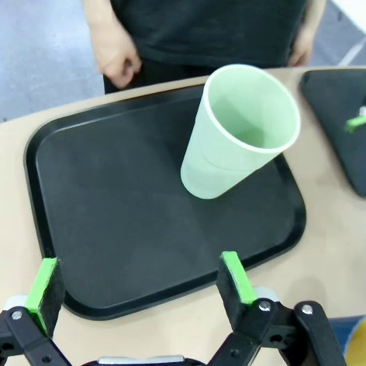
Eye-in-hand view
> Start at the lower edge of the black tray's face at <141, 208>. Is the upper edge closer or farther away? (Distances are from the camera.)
farther away
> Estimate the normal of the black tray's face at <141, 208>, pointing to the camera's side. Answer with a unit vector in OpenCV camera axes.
x=0.20, y=-0.33, z=-0.92
